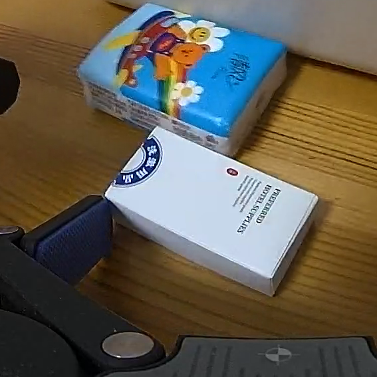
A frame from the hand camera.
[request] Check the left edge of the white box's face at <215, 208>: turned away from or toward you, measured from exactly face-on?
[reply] Away
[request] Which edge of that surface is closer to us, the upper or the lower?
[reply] Lower
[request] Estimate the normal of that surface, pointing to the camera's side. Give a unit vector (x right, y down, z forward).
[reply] [-0.18, -0.49, -0.85]
